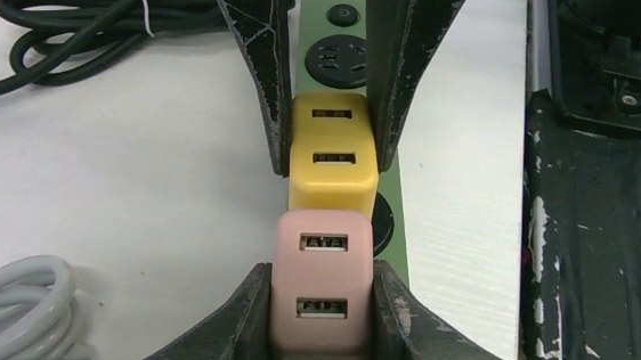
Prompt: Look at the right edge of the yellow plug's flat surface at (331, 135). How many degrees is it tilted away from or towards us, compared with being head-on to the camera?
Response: away from us by 3°

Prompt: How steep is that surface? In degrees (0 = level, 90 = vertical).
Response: 2°

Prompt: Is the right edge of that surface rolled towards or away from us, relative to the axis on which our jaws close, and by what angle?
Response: away from us by 2°

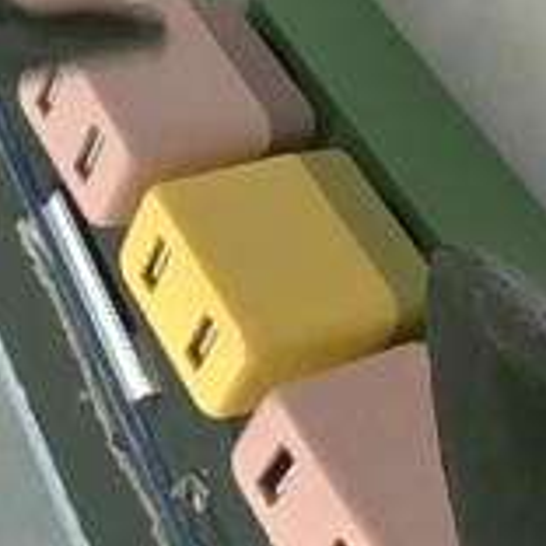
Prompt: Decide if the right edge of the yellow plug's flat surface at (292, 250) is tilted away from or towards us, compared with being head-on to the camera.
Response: away from us

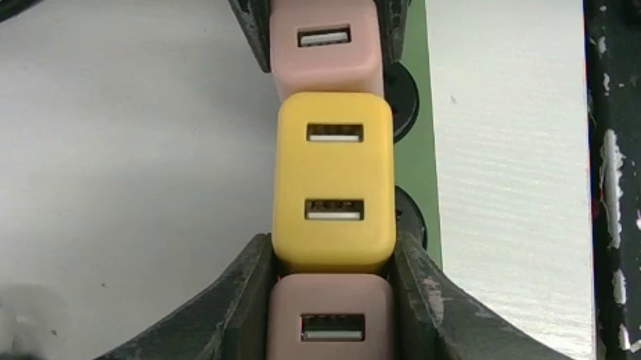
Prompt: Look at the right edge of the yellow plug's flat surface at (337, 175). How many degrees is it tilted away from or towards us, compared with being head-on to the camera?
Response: towards us by 1°

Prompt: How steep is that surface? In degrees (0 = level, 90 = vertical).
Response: 4°

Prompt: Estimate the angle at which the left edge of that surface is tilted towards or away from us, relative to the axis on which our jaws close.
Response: 0°

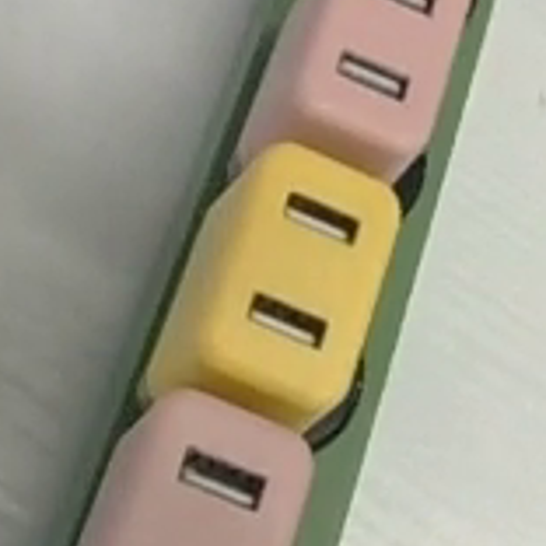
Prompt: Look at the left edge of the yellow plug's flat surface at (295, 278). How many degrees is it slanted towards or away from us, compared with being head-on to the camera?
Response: towards us by 20°

